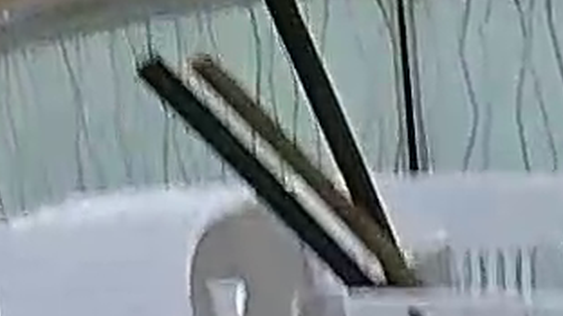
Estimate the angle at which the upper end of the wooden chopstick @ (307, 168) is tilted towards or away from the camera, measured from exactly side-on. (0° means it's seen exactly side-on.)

12 degrees towards the camera

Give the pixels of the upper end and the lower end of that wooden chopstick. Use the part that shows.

(195, 59) and (417, 281)

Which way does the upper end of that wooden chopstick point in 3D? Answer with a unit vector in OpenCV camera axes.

[-0.69, -0.70, -0.18]

